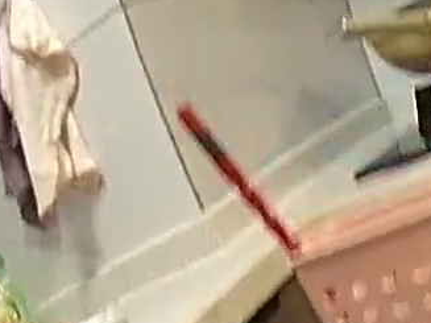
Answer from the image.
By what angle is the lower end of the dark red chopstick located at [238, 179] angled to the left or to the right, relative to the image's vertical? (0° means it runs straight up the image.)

right by 39°

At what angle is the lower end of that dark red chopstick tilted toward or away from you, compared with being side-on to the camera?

toward by 6°

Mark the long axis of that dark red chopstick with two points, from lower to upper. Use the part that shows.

[299, 254] and [179, 105]

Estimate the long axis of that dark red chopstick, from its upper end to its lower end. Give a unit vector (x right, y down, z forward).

(0.64, 0.75, -0.14)

